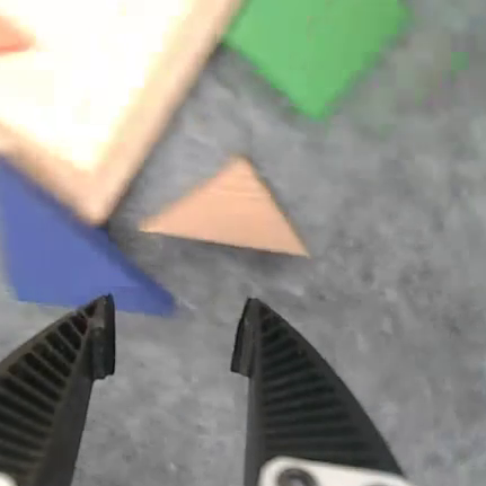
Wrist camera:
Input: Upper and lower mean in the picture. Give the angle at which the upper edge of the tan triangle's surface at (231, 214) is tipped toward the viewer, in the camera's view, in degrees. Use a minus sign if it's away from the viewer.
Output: 13
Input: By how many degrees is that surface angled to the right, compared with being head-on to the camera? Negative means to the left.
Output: 13
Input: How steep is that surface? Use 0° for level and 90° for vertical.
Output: 3 deg.
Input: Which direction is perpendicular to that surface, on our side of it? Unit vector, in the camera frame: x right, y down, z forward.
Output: [0.23, 0.28, -0.93]
